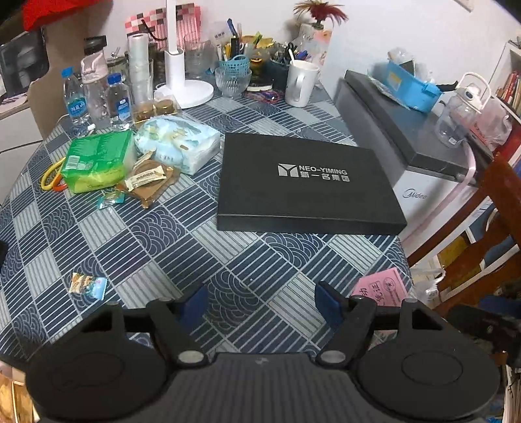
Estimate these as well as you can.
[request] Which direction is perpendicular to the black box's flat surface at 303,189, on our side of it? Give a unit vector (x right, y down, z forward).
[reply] [0.12, -0.59, -0.80]
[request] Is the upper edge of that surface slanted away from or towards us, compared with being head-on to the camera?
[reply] Away
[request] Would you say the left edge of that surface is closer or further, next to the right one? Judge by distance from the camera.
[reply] Closer
